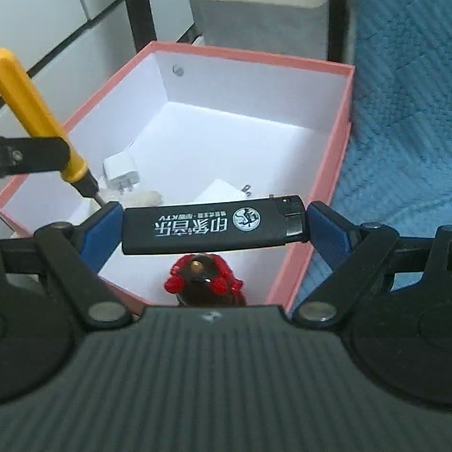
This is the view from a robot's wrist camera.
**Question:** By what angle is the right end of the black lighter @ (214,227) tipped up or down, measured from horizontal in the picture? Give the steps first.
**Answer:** Ends: right (307,215); left (120,233)
Result: up by 5 deg

